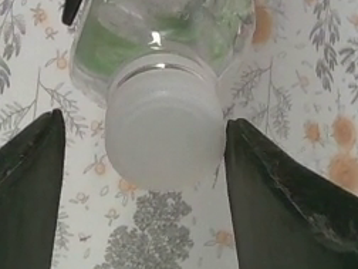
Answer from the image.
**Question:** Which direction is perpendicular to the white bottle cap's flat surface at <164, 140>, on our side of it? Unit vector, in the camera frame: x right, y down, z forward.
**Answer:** (0.09, 0.58, -0.81)

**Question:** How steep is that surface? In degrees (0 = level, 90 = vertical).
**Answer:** 45 deg

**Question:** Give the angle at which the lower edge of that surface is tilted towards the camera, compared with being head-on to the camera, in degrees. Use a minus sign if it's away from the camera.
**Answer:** -36

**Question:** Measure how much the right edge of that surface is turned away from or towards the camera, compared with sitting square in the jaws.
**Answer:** away by 3 deg

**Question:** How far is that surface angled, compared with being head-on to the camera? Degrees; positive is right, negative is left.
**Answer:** 5

